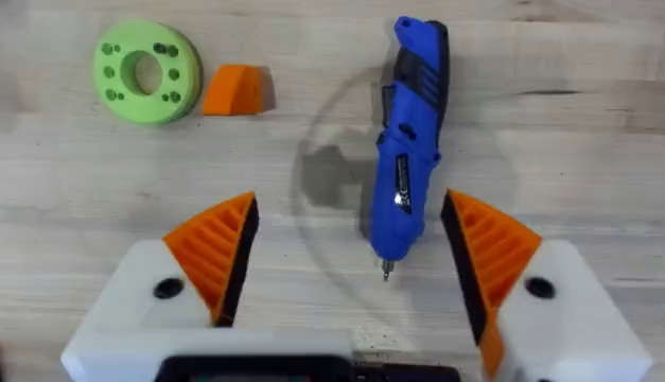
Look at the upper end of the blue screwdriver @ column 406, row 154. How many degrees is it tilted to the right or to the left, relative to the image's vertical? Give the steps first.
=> Ends: upper column 428, row 18; lower column 385, row 280
Result: 9° right
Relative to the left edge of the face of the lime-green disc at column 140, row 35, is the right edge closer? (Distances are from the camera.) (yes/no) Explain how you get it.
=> Normal (right, down, forward): [-0.08, 0.21, -0.97]
Result: yes
